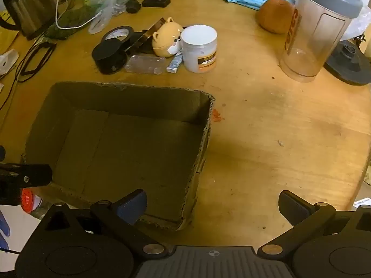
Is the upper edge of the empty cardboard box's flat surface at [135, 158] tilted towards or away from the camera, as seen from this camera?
away

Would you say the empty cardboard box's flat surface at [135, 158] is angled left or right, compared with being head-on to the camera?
left

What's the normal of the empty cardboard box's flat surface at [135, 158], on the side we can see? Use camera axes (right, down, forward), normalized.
x=-0.10, y=-0.40, z=-0.91

